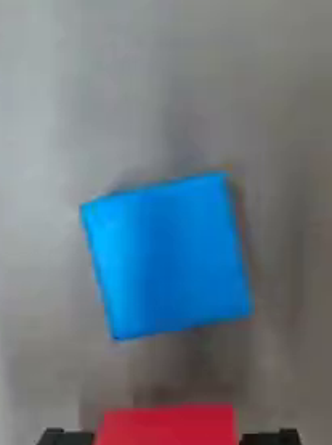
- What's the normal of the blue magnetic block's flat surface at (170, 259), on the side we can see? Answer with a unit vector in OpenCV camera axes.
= [-0.06, 0.09, -0.99]
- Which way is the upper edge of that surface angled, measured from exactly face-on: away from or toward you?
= Toward me.
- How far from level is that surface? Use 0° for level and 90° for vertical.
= 1°.
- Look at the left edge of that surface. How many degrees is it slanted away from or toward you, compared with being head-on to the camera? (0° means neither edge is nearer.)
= 3° away from me.
